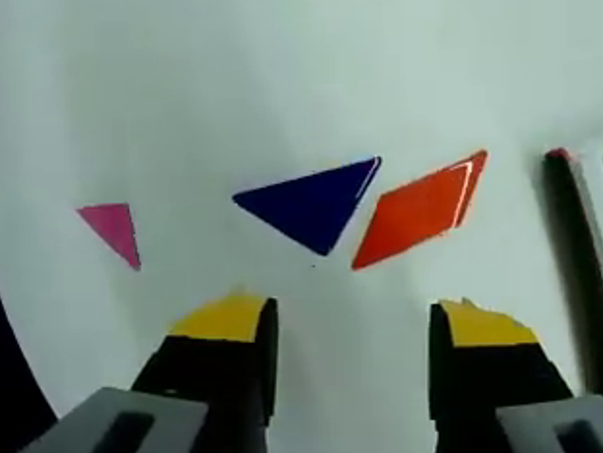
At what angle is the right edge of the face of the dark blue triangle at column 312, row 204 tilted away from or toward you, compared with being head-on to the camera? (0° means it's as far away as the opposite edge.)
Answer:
8 degrees toward me
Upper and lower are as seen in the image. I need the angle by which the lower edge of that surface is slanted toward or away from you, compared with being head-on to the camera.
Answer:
4 degrees away from me
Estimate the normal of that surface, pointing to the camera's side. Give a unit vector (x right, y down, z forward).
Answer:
x=-0.16, y=0.12, z=-0.98
